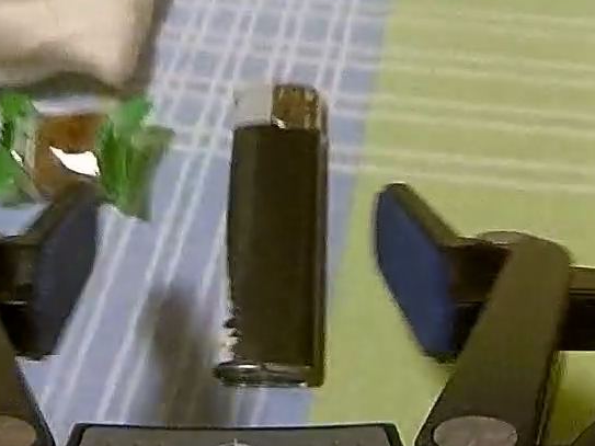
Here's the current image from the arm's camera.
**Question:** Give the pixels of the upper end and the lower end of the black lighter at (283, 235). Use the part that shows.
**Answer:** (283, 84) and (282, 385)

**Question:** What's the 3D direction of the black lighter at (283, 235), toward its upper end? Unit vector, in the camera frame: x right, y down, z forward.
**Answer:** x=-0.01, y=-0.90, z=0.44

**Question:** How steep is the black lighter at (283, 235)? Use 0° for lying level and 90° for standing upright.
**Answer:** 1°

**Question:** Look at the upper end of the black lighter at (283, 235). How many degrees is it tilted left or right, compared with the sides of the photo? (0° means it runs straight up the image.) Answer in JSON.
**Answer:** {"direction": "none", "degrees": 0}

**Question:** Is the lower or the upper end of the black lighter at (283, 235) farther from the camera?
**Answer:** the upper end

